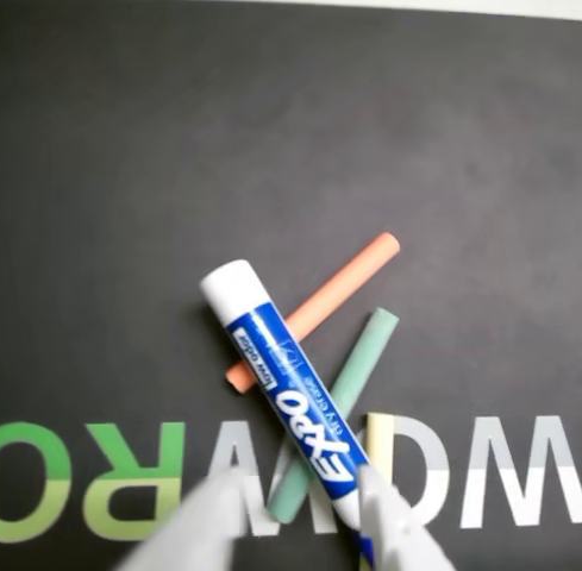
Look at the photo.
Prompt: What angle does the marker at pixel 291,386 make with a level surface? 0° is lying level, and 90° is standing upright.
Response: 0°

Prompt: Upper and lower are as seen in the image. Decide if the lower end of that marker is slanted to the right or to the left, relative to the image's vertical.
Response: right

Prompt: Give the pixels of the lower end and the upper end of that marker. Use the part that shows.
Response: 371,518 and 218,268

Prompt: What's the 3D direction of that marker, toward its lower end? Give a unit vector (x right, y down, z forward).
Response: [0.52, 0.84, -0.17]

